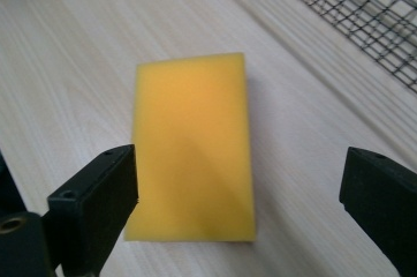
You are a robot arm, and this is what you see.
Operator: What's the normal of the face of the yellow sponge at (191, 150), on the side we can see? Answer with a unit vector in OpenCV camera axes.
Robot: (-0.18, -0.25, -0.95)
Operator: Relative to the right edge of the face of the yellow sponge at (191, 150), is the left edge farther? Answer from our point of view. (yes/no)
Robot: Yes.
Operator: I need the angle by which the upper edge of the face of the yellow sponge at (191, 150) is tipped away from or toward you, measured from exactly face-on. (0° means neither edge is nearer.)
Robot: Away by 12 deg.
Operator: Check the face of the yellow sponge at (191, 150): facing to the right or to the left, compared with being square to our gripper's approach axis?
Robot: Left.
